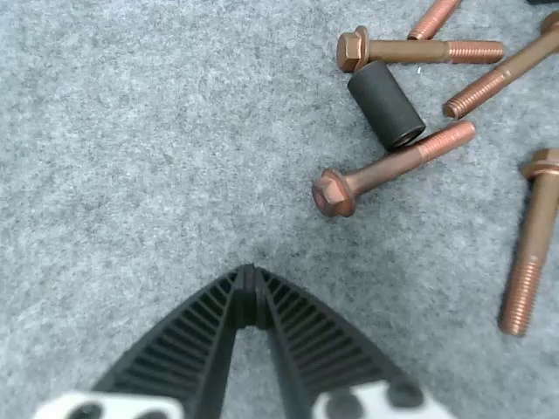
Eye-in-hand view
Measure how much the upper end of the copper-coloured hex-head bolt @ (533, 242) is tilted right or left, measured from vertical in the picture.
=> right by 12°
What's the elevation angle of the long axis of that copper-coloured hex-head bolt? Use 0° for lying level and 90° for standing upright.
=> 5°
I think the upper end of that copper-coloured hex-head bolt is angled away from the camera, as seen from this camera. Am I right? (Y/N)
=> Y
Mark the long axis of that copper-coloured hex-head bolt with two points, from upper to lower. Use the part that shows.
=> (553, 148) and (512, 334)
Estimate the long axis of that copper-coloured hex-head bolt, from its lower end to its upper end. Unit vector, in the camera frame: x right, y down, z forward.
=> x=0.33, y=-0.93, z=0.19
